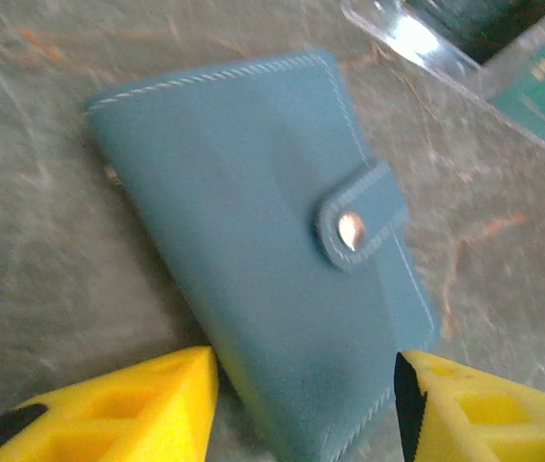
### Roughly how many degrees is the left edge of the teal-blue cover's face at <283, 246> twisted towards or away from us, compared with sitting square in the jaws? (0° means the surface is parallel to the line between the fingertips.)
38 degrees towards

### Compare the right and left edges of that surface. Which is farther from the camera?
right

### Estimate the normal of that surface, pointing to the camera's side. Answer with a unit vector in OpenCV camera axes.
(0.53, -0.14, -0.84)

